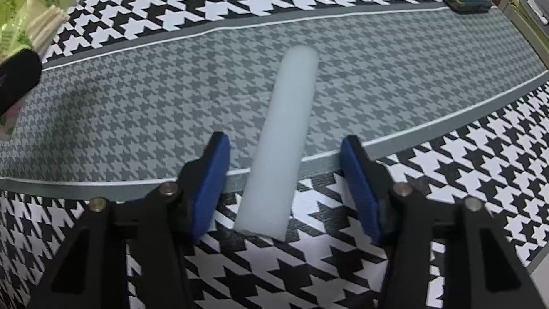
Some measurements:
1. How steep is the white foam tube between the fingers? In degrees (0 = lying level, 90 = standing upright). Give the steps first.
Ends: lower [259, 237]; upper [302, 45]
Axis, upper to lower (right, down, forward): (-0.21, 0.92, -0.32)
Up: (-0.02, -0.35, -0.94)
Result: 1°
